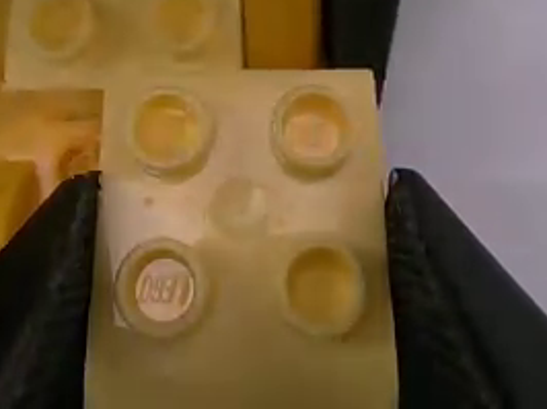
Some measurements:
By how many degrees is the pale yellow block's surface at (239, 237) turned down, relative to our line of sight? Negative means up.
-8

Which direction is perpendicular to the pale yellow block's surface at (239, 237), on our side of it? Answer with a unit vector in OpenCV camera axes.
(0.02, -0.17, -0.99)

